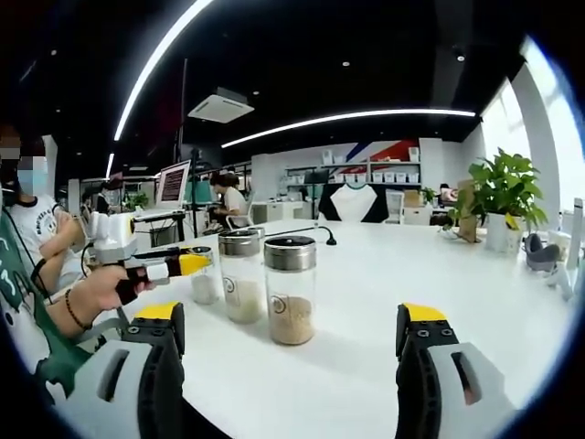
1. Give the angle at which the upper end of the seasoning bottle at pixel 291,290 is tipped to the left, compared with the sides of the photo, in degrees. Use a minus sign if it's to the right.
1
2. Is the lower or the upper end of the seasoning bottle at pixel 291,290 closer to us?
The upper end
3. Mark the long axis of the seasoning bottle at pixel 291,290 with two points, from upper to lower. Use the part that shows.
290,236 and 292,344
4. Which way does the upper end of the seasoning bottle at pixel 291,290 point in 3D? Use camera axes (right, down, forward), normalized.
(-0.02, -0.99, -0.12)
